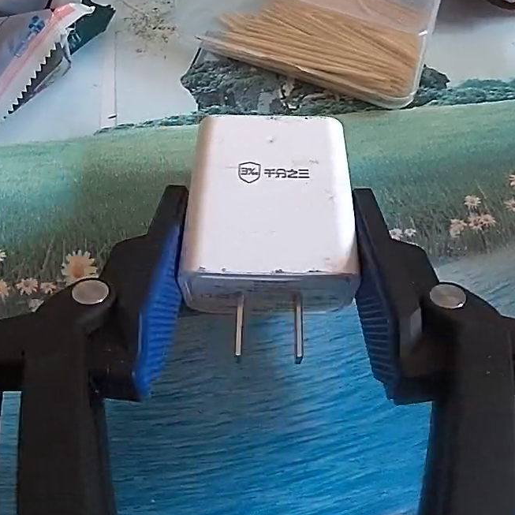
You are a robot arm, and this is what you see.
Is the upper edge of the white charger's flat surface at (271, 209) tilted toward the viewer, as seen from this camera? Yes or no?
No

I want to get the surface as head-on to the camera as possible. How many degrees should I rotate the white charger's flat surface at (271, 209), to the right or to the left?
Turn it 2° to the left

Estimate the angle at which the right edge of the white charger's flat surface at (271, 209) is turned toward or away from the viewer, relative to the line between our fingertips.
0°

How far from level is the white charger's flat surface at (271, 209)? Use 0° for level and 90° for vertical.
1°

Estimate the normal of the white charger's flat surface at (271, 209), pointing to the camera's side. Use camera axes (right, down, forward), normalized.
(0.00, -0.41, -0.91)

